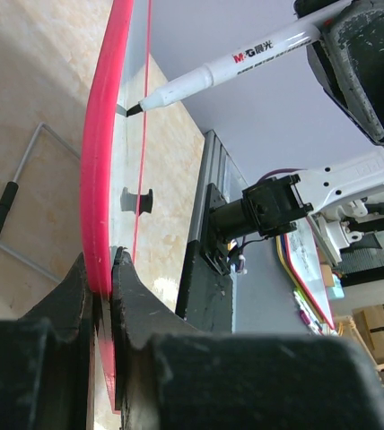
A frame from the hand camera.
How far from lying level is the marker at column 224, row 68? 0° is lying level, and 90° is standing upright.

62°.

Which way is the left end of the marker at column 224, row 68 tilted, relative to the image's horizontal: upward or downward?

Down.

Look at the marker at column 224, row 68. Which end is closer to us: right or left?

Left.

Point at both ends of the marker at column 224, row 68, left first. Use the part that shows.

column 126, row 114 and column 353, row 7

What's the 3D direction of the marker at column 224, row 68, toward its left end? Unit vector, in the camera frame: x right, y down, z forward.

(-0.91, 0.40, -0.09)

